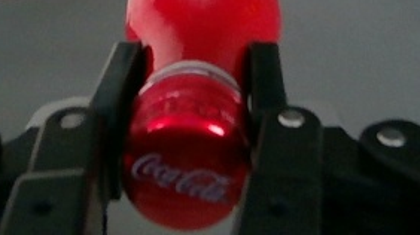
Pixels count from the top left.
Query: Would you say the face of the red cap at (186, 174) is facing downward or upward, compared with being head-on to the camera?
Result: Down.
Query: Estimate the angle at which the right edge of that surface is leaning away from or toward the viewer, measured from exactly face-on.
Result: 4° toward.
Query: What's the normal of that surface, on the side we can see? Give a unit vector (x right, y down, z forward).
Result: (-0.01, 0.66, -0.75)
